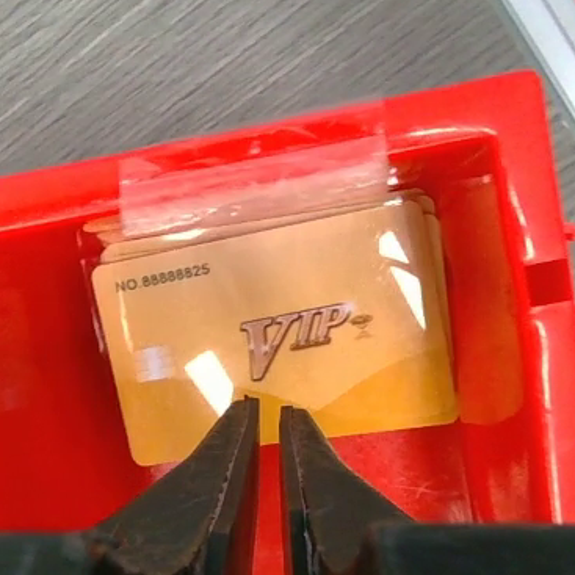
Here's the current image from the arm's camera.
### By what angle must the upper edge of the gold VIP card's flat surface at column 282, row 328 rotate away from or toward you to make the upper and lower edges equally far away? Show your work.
Normal (right, down, forward): [-0.09, 0.12, -0.99]
Result: turn it 10° away from me

